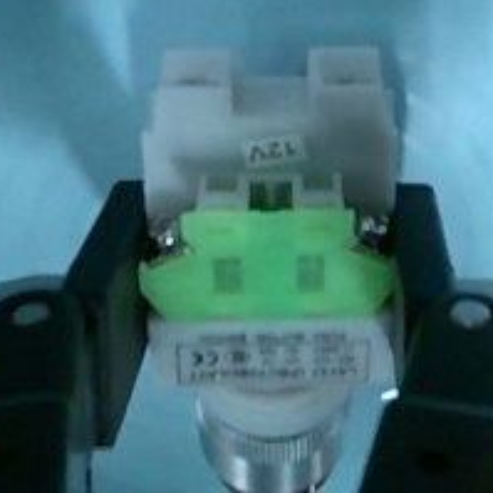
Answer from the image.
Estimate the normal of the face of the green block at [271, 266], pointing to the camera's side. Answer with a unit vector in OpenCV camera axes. [-0.03, 0.56, -0.82]
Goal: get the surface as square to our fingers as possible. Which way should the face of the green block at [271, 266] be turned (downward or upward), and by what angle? Turn it up by 10 degrees
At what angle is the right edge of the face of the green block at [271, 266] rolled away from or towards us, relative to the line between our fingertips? Away by 3 degrees
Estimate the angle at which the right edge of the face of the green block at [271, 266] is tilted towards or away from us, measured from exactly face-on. Towards by 1 degree
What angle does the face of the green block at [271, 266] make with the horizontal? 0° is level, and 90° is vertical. 11 degrees
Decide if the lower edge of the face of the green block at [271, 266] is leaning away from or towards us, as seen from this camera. Away
